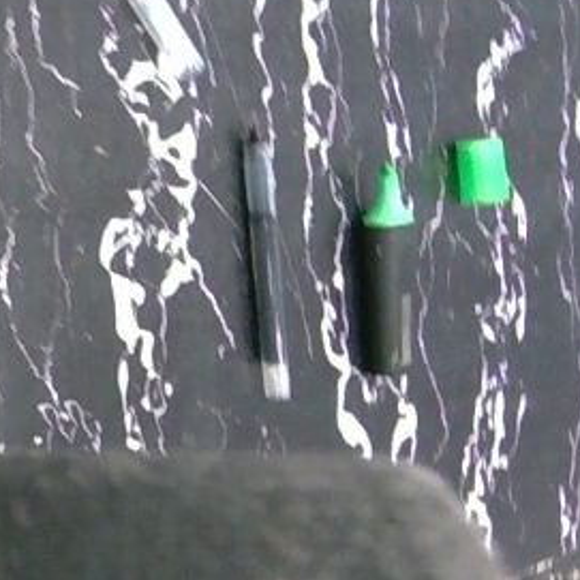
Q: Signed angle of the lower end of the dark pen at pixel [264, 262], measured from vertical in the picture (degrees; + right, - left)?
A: 4
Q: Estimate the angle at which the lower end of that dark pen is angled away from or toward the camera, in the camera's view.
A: away from the camera by 11 deg
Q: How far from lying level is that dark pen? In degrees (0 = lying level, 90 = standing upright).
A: 1 deg
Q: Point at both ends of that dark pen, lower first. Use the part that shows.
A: [273, 398] and [255, 129]
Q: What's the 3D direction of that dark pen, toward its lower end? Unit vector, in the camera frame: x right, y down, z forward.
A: (0.03, 0.98, 0.22)
